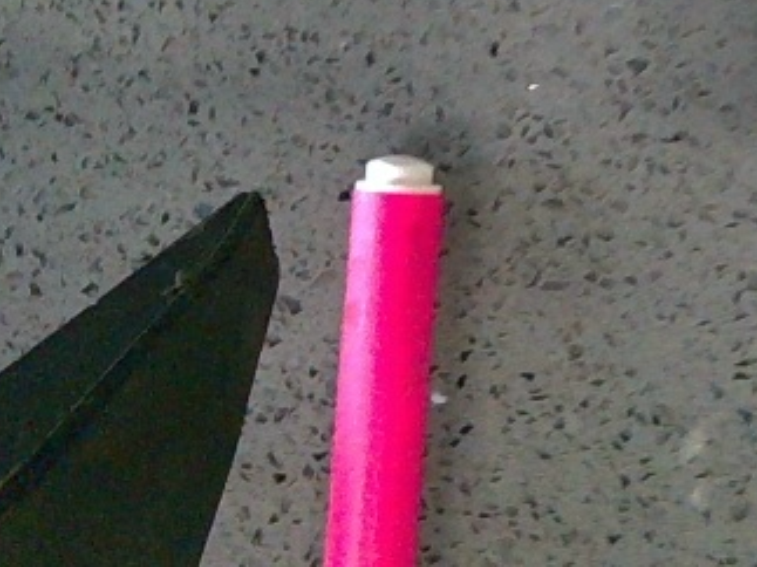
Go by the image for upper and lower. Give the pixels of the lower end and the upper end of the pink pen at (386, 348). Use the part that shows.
(369, 566) and (400, 157)
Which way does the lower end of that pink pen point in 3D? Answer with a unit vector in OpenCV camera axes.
(-0.05, 0.97, 0.22)
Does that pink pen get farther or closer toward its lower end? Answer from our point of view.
Farther
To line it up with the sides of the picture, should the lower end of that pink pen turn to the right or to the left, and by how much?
Turn it right by 4°
